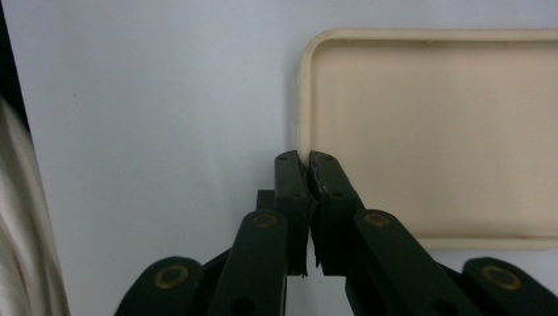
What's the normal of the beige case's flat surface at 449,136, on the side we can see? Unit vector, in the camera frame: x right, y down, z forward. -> x=0.02, y=0.02, z=-1.00
